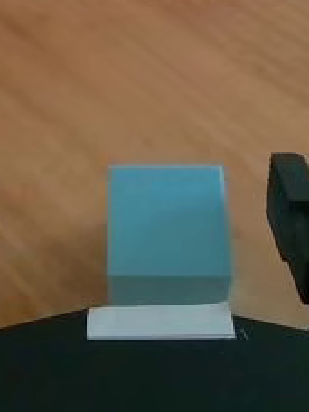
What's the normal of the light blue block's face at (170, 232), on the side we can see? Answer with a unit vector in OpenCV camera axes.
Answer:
[0.01, -0.48, -0.88]
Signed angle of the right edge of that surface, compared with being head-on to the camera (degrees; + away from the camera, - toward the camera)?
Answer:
2
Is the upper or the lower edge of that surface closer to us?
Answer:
lower
